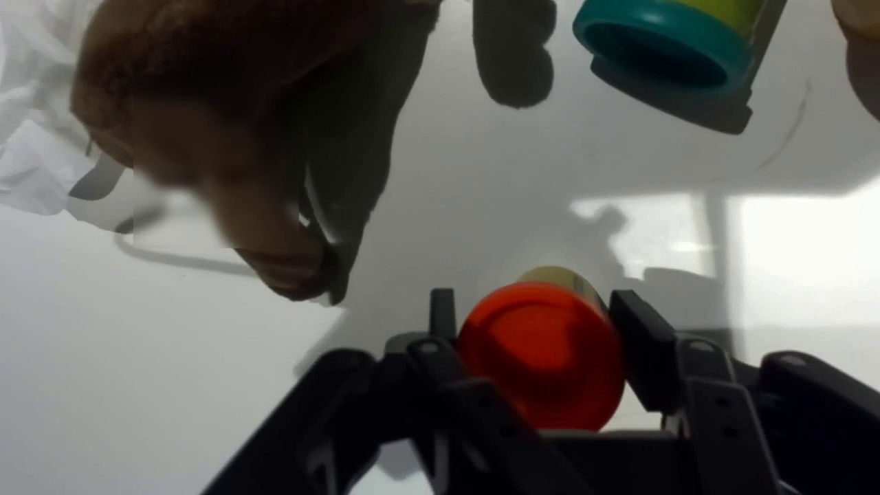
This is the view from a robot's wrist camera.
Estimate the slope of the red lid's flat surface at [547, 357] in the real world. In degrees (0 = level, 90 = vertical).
12°

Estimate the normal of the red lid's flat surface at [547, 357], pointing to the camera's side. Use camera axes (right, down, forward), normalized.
x=-0.23, y=0.04, z=-0.97

